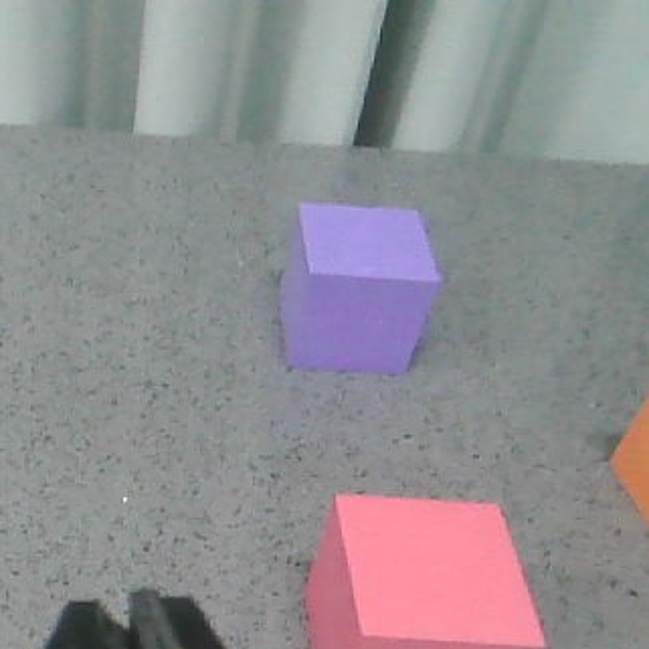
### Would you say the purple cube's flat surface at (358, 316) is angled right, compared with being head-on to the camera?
yep

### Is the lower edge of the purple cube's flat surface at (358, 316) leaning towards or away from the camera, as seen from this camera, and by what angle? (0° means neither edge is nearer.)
away by 40°

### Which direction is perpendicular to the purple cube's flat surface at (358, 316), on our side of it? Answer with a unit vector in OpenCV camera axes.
[0.10, 0.65, -0.75]

